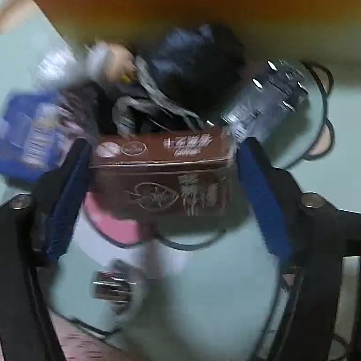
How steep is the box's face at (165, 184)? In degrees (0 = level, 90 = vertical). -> 64°
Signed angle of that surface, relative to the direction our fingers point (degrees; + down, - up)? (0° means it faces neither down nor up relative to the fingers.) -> 13
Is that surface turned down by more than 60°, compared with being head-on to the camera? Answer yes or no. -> no
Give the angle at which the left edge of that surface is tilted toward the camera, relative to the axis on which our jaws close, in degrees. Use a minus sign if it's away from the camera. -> -4
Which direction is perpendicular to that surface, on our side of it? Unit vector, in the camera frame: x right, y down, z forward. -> [-0.03, 0.77, -0.64]
